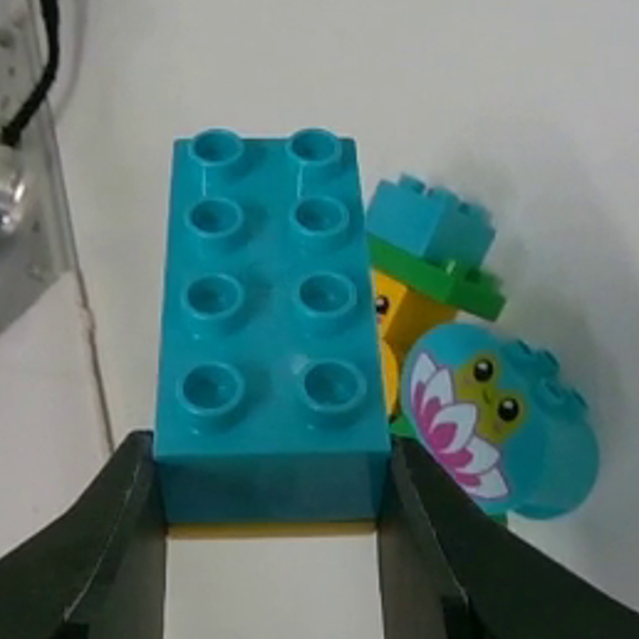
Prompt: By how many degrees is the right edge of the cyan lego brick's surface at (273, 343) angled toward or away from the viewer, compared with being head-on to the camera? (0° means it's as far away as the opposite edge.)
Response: toward by 3 degrees

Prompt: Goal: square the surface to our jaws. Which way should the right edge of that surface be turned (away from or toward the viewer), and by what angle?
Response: turn it away from the viewer by 2 degrees

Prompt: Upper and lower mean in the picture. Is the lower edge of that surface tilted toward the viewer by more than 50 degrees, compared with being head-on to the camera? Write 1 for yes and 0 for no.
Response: 0

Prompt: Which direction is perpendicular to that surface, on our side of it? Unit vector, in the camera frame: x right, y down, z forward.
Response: x=-0.01, y=-0.62, z=-0.78

